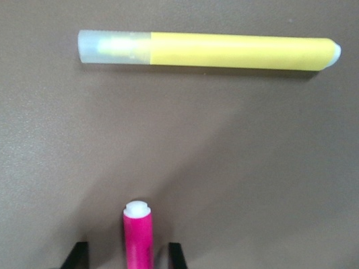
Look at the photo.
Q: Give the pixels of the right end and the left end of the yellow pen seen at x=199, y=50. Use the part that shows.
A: x=339, y=56 and x=78, y=46
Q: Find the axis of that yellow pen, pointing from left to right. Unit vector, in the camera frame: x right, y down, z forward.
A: (0.98, 0.03, 0.18)
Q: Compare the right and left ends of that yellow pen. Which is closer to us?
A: The left end.
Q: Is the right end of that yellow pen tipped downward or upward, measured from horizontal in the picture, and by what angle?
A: 2 degrees downward.
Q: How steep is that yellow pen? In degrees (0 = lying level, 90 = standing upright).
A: 0 degrees.
